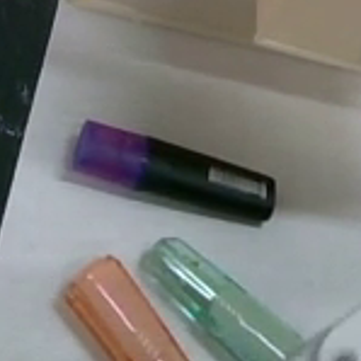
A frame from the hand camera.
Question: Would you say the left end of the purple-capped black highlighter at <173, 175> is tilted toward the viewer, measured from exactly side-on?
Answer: yes

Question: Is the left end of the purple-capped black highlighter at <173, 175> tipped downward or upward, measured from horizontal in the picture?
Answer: upward

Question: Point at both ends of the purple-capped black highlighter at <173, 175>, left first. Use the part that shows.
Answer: <71, 145> and <275, 204>

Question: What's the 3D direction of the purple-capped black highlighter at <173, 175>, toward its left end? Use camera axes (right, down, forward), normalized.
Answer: (-0.92, -0.27, -0.28)

